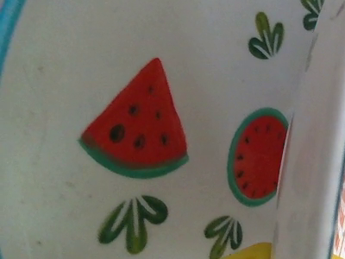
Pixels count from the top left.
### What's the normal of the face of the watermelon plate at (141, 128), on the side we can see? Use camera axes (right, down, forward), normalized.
x=0.53, y=0.07, z=-0.84

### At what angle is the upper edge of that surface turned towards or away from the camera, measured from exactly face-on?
5° towards the camera.

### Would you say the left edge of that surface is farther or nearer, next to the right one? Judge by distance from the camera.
Nearer.

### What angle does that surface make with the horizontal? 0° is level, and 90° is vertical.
3°.

